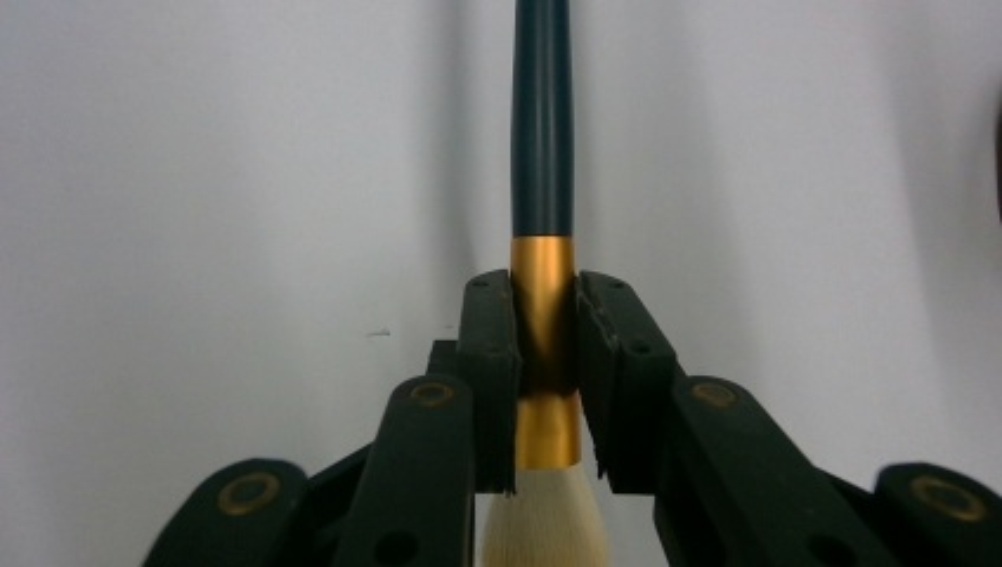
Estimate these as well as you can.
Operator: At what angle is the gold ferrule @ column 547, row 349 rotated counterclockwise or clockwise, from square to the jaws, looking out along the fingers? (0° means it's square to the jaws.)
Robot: 4 deg counterclockwise.
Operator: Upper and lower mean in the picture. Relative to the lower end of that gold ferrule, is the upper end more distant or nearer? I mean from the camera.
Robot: Nearer.
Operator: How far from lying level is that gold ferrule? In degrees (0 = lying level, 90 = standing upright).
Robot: 5 deg.
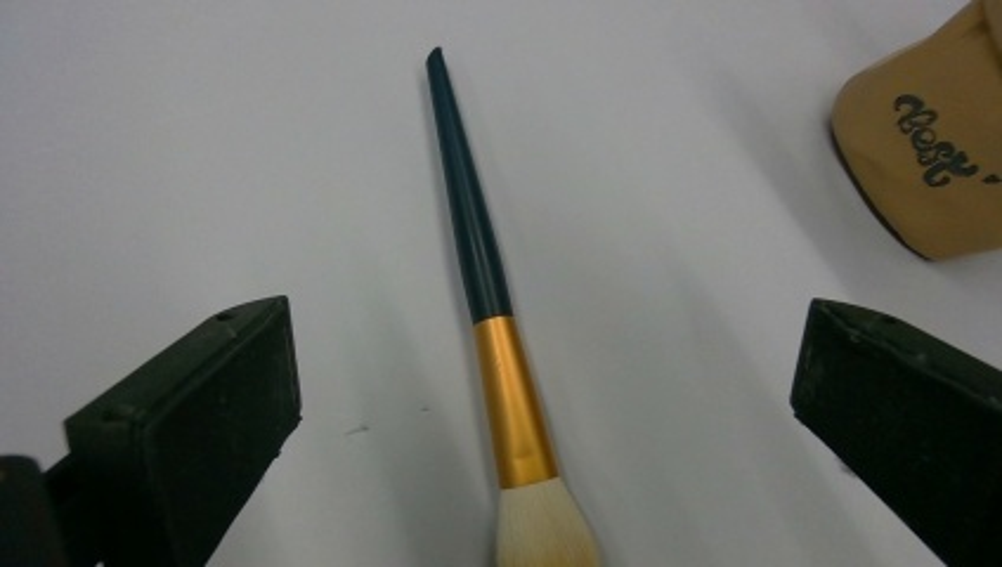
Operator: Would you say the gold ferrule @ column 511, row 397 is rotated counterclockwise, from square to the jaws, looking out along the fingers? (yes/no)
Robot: Yes.
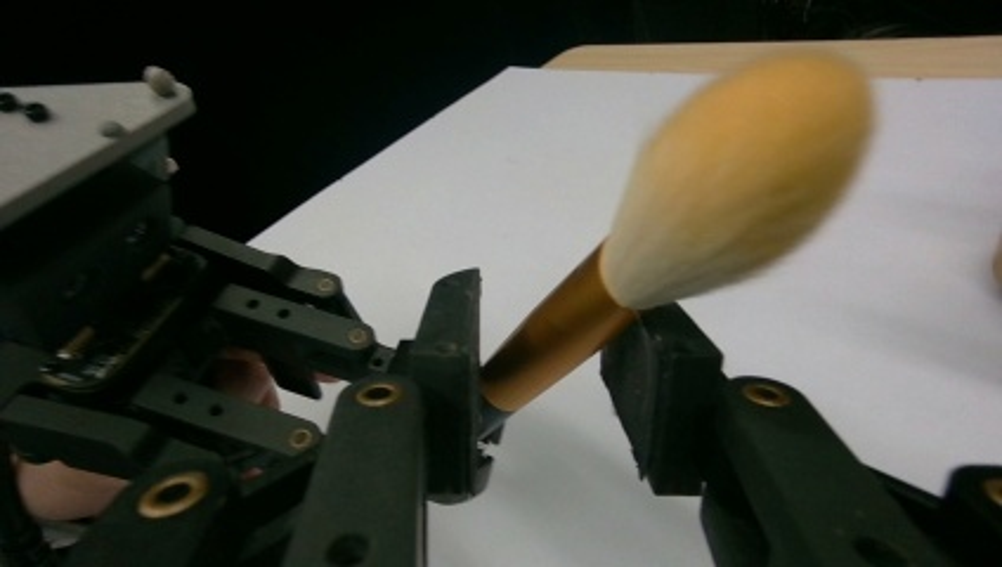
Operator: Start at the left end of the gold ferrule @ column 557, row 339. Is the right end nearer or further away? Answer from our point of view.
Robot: Nearer.
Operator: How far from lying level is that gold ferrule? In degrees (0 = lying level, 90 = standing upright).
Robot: 39 deg.
